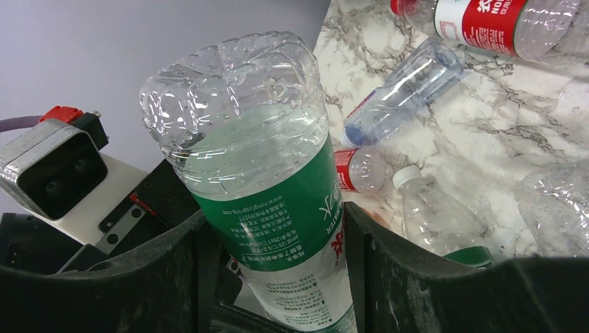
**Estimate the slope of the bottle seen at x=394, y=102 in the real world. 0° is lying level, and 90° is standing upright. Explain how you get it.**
Ends: right x=452, y=50; left x=344, y=146
Axis, left to right (right, down, forward): [0.52, -0.51, -0.69]
Up: [-0.88, -0.13, -0.46]
Result: 4 degrees

